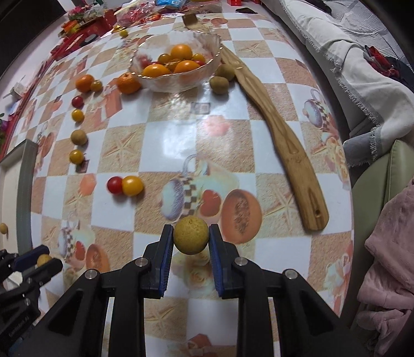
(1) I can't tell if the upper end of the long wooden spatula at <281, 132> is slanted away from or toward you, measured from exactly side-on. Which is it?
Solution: away from me
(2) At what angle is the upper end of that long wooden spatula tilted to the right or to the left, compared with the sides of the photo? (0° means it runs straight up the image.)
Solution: 28° to the left
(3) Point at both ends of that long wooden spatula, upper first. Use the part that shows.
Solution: <220, 48> and <318, 230>
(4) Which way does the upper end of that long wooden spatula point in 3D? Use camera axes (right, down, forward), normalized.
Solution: x=-0.30, y=-0.91, z=0.27
